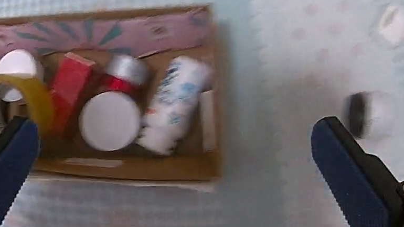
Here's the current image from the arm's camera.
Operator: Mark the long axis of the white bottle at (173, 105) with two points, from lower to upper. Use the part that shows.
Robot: (152, 151) and (194, 58)
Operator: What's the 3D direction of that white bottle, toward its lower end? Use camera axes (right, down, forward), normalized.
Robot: (-0.40, 0.92, 0.01)
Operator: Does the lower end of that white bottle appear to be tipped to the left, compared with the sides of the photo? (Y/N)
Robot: Y
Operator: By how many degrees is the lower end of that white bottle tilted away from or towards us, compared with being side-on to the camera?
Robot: 1° away from us.
